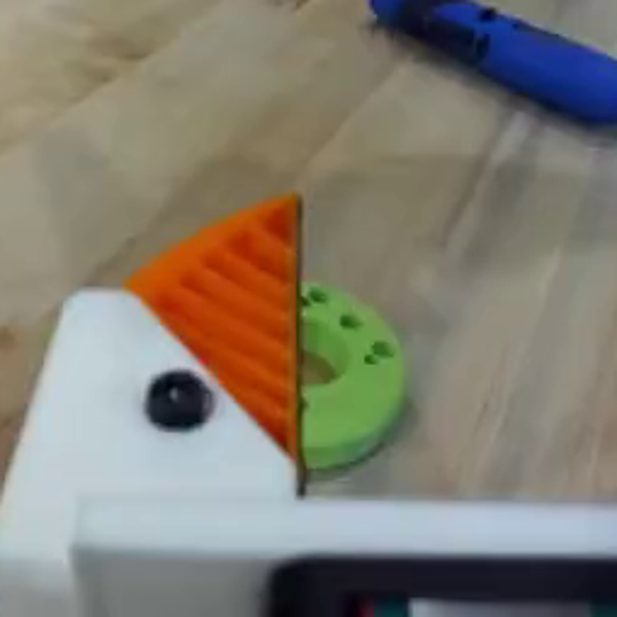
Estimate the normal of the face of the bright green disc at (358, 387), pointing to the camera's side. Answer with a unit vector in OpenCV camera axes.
[0.16, -0.70, -0.69]
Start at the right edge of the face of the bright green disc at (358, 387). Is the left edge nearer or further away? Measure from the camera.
Nearer
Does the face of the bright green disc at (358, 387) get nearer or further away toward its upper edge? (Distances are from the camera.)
Further away
